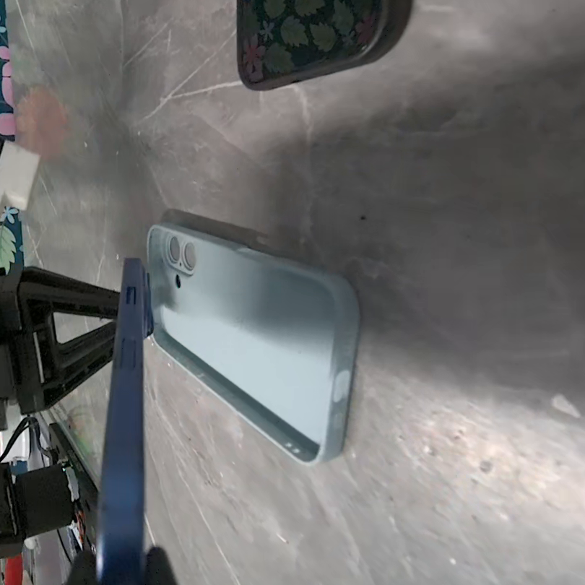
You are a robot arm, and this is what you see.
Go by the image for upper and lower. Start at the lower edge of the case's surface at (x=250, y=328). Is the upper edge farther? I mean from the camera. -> no
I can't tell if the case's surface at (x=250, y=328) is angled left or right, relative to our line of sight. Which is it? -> left
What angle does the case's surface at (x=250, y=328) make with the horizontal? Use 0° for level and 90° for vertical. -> 3 deg
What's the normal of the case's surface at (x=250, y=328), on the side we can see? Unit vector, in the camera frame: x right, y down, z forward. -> [-0.74, 0.16, -0.65]
